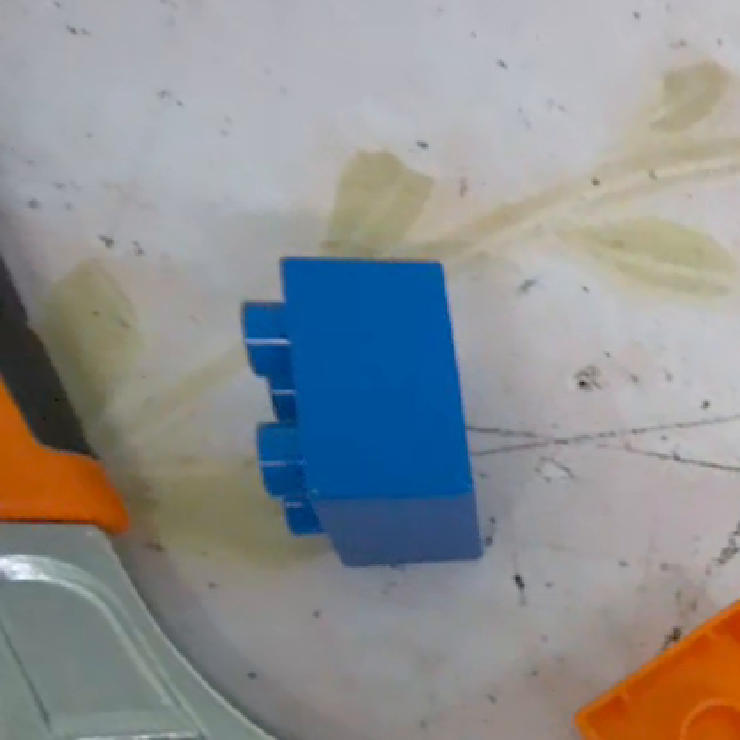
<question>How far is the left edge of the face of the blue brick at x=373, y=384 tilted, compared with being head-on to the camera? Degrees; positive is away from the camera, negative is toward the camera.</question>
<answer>6</answer>
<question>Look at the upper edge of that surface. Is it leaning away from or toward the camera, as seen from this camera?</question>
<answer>Away.</answer>
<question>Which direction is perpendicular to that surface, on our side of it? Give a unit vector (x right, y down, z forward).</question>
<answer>x=-0.10, y=-0.39, z=-0.92</answer>
